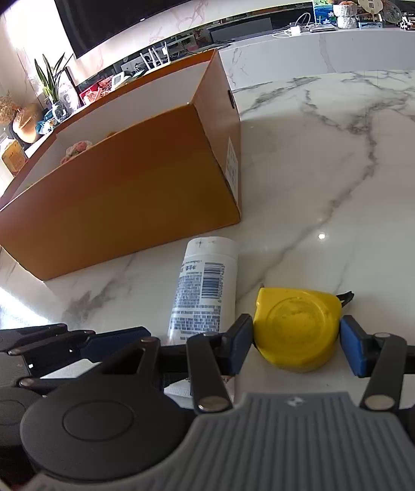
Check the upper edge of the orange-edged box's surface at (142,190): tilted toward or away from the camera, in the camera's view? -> Toward
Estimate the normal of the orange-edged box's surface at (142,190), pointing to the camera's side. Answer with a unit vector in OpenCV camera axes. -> (-0.02, 0.76, -0.65)
